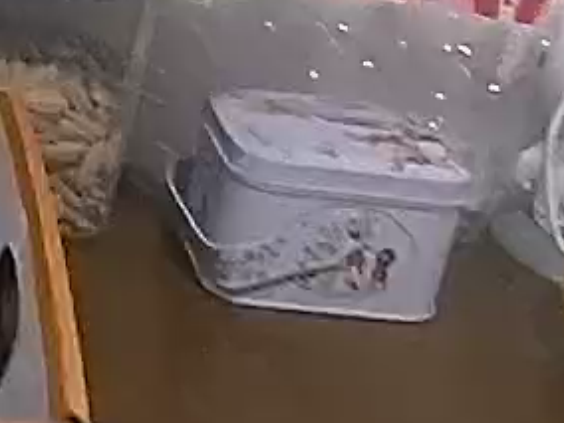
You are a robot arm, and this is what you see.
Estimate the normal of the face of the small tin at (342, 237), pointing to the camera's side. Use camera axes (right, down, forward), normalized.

[0.30, 0.37, -0.88]

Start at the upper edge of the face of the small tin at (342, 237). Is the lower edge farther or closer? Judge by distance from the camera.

farther

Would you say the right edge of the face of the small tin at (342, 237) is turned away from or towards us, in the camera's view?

away from us

